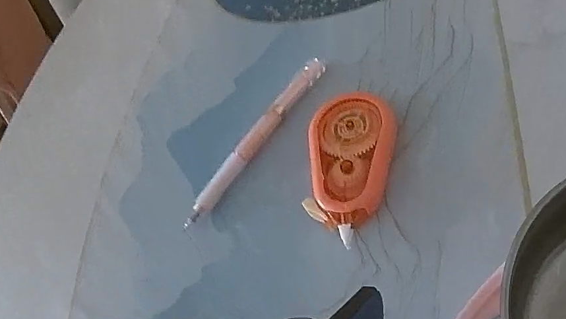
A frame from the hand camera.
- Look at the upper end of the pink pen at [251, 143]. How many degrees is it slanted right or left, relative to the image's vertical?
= 39 degrees right
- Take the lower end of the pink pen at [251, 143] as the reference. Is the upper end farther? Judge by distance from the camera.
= yes
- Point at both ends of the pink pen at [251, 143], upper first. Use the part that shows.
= [321, 61] and [187, 229]
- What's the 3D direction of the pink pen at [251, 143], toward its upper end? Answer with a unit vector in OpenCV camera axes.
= (0.60, -0.76, 0.26)
